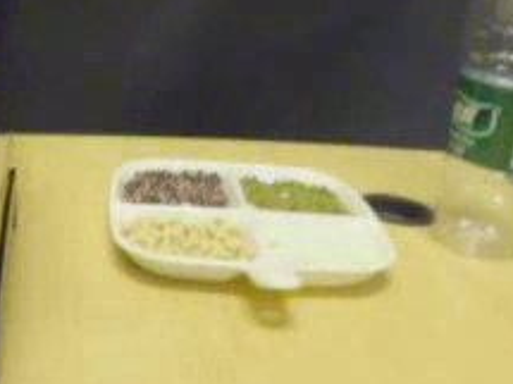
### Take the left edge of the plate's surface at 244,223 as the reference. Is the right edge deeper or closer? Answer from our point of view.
Deeper.

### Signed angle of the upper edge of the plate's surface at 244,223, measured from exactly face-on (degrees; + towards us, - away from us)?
-65

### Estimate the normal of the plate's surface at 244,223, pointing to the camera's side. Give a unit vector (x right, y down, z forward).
(0.10, -0.92, -0.38)

